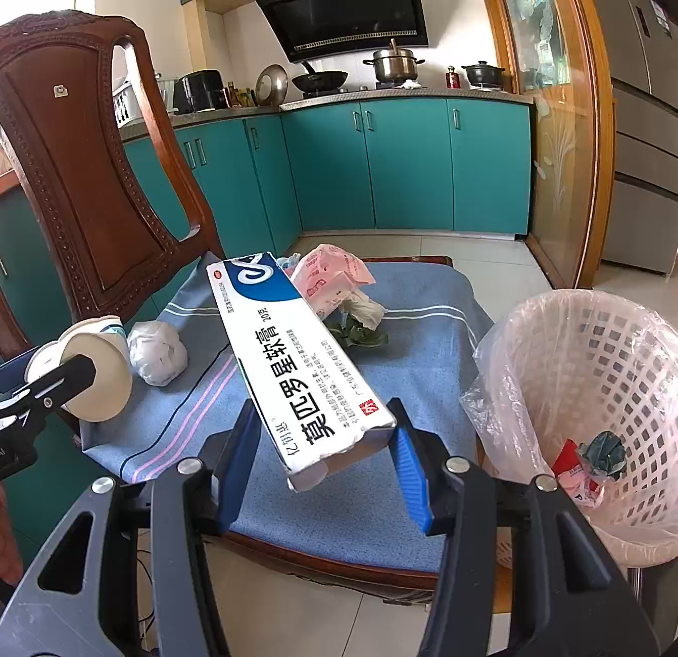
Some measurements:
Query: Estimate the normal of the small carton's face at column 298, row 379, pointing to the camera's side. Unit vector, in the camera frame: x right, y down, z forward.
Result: [-0.05, -0.71, -0.71]
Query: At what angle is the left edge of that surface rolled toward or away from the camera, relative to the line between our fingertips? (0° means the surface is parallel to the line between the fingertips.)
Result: 5 degrees away.
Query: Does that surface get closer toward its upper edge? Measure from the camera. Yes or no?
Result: No.
